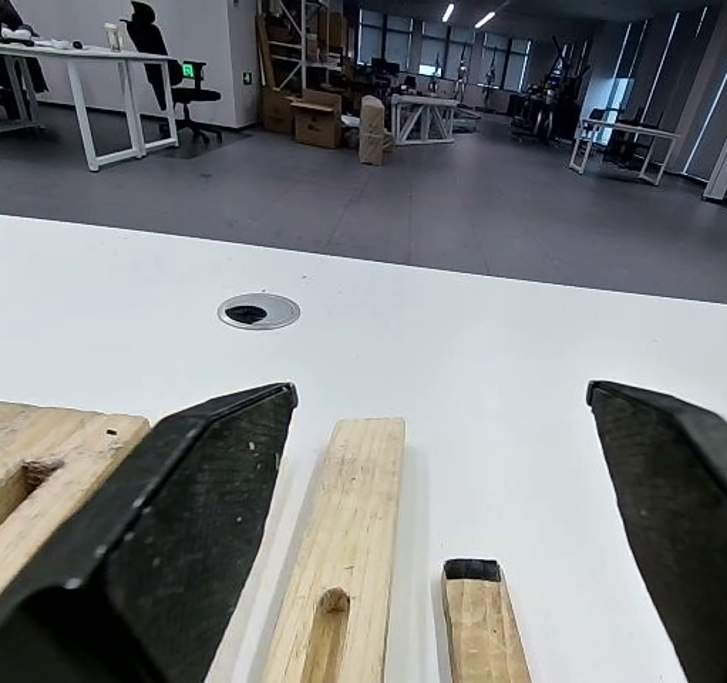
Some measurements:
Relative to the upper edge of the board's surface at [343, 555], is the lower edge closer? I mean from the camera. Yes.
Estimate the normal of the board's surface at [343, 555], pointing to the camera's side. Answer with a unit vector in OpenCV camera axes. [0.02, -0.86, -0.51]
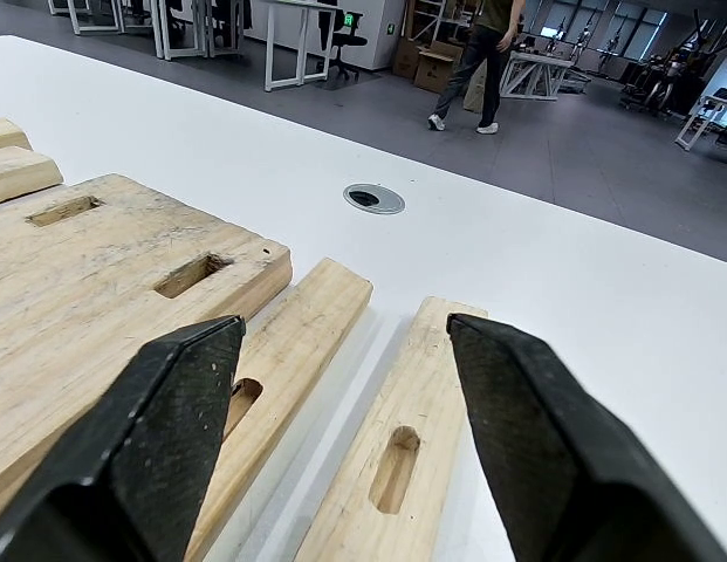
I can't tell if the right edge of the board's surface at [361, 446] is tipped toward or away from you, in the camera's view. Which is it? Away.
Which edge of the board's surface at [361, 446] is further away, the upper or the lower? Upper.
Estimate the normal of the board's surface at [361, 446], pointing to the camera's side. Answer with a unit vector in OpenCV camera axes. [0.16, -0.79, -0.59]
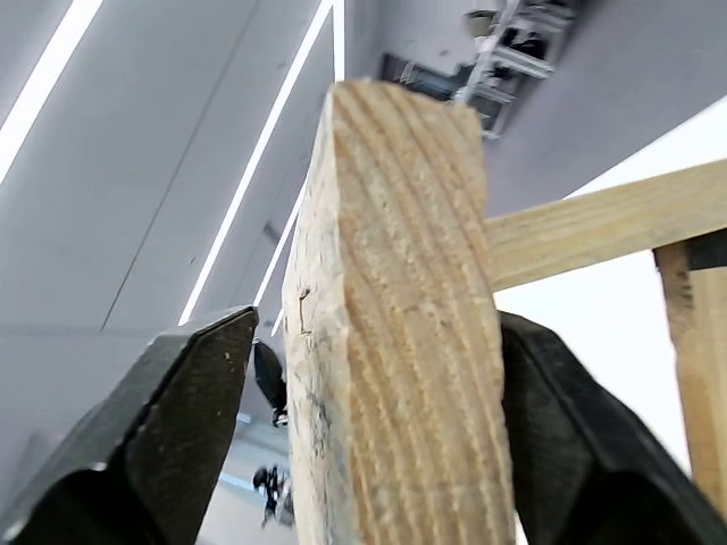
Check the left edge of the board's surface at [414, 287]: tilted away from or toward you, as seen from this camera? Toward.
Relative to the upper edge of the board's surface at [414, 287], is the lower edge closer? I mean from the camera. Yes.
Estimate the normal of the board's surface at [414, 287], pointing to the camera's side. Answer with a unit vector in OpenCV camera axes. [0.16, -0.24, -0.96]
